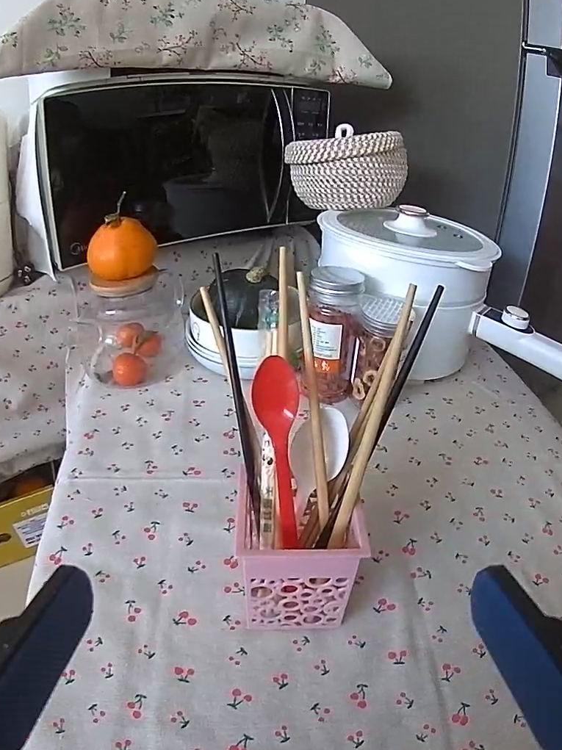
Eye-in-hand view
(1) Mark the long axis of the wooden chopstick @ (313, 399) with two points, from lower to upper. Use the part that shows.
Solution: (325, 527) and (298, 272)
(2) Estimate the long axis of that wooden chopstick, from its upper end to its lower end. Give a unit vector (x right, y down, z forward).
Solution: x=0.12, y=0.99, z=0.12
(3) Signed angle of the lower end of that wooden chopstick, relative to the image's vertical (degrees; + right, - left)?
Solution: 6
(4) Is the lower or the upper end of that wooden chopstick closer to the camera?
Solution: The upper end
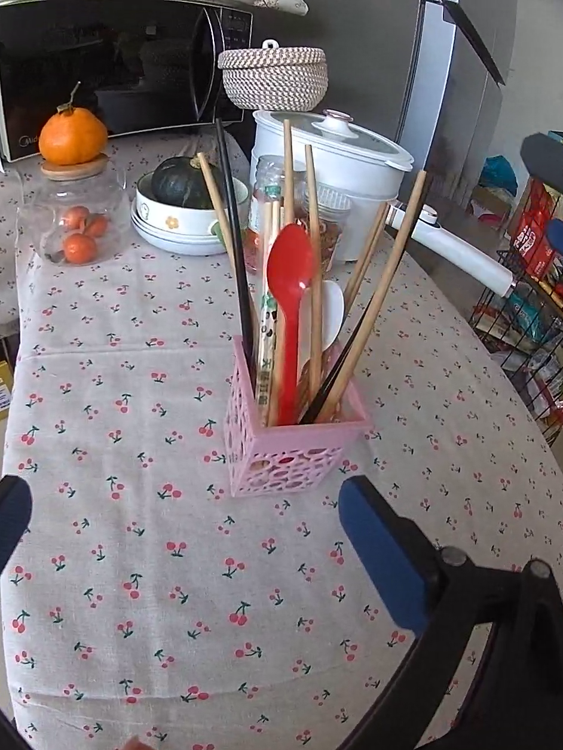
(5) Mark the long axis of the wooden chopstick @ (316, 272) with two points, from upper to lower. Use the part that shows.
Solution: (308, 144) and (313, 400)
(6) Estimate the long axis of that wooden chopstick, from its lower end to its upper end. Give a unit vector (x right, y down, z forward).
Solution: x=0.00, y=-0.89, z=-0.45
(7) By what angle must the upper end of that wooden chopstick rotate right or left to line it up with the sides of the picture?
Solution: Turn it right by 1°
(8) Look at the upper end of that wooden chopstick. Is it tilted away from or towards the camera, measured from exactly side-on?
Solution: Towards the camera
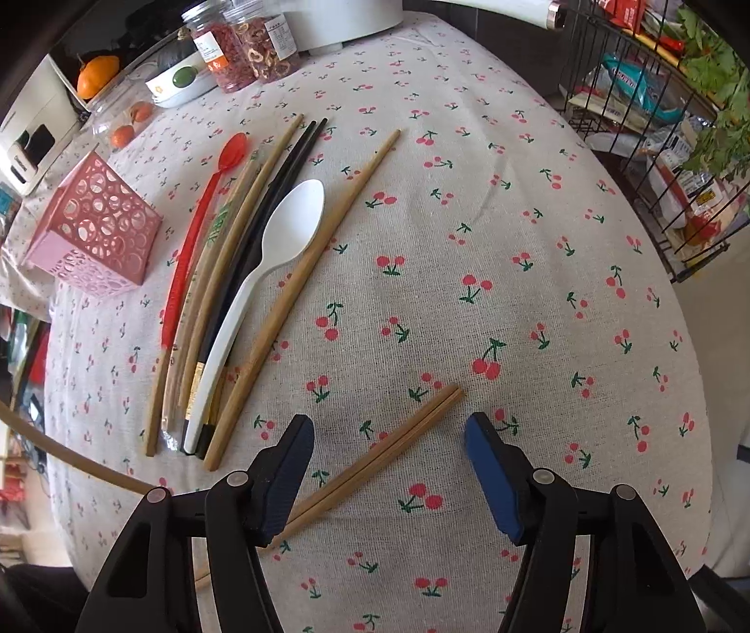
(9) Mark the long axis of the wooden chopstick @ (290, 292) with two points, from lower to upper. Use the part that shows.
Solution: (209, 470) and (400, 130)
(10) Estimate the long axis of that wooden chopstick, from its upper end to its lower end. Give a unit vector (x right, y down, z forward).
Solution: x=-0.42, y=0.87, z=-0.27
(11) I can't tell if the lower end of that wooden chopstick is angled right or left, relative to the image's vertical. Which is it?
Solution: Left
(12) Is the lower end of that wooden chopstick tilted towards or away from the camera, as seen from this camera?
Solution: Towards the camera
